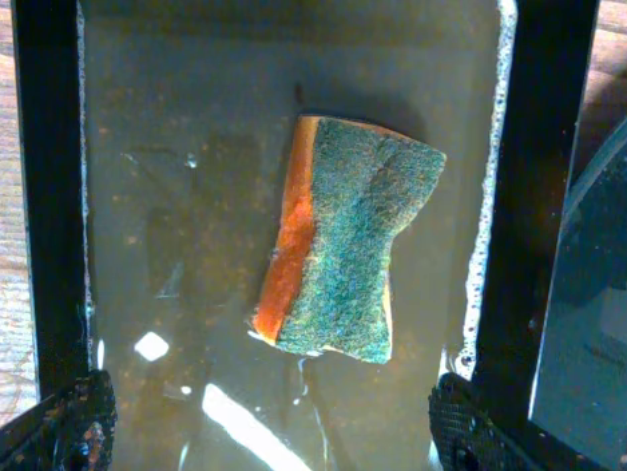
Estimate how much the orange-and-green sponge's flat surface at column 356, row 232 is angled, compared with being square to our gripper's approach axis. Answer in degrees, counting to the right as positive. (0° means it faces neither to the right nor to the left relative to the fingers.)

6

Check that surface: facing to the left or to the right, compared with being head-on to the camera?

To the right

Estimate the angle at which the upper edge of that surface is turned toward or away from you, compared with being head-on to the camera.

Toward me by 8 deg

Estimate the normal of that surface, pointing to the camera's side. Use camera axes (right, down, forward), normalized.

x=0.18, y=0.14, z=-0.97

